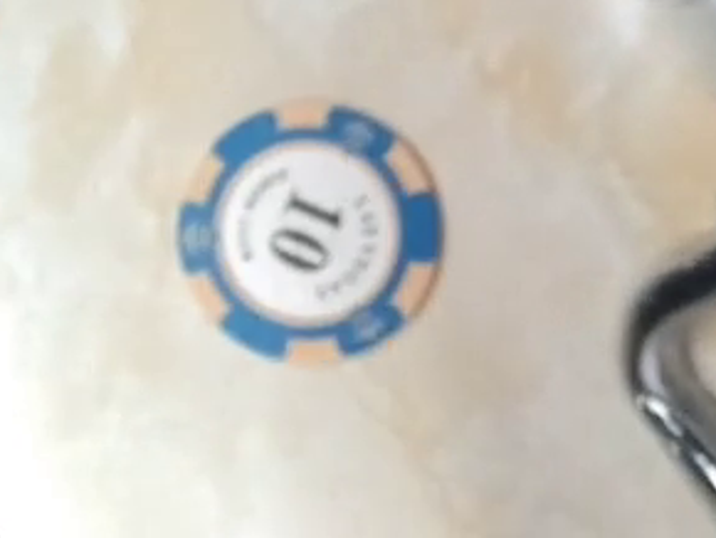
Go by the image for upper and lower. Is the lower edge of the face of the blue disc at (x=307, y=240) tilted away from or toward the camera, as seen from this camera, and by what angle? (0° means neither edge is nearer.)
Away from the camera by 1 degree
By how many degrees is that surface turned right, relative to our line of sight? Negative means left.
-5
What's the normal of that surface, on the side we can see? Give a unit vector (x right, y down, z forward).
(-0.05, 0.04, -1.00)
